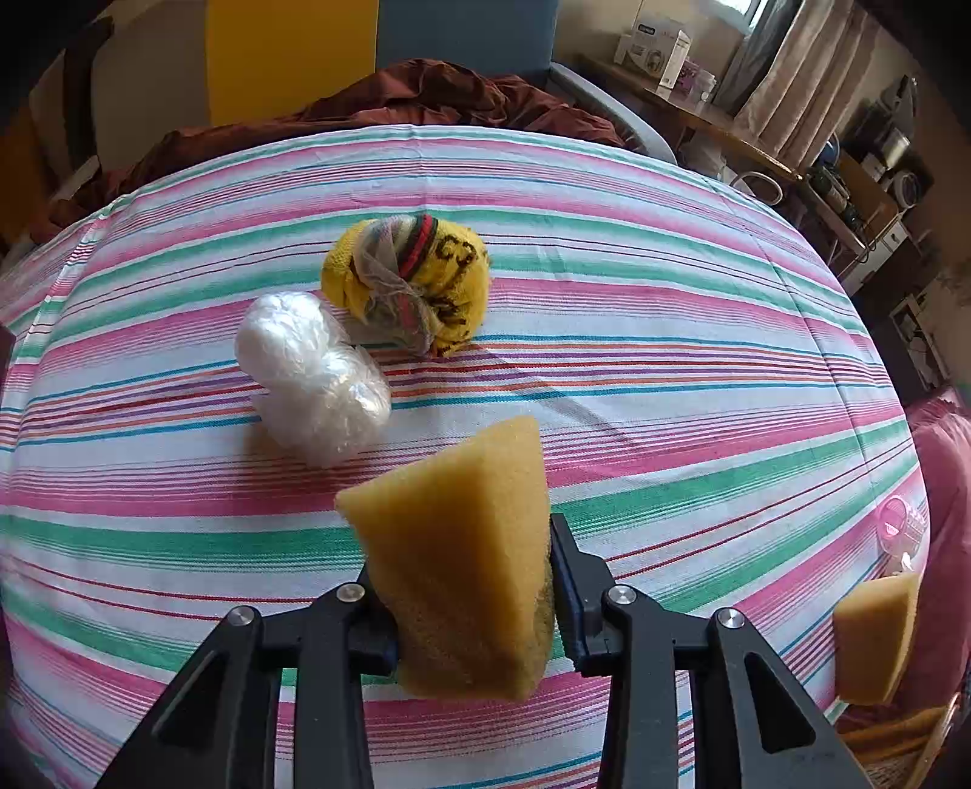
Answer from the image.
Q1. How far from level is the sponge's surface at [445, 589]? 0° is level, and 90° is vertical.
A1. 35 degrees

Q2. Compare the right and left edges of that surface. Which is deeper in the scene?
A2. Left

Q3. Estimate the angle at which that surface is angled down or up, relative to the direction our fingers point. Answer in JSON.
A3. {"direction": "up", "degrees": 6}

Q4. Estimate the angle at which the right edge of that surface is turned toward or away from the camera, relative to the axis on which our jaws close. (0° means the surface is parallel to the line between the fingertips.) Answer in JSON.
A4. {"direction": "toward", "degrees": 5}

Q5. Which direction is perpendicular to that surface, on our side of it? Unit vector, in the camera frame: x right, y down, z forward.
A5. [-0.08, 0.07, -0.99]

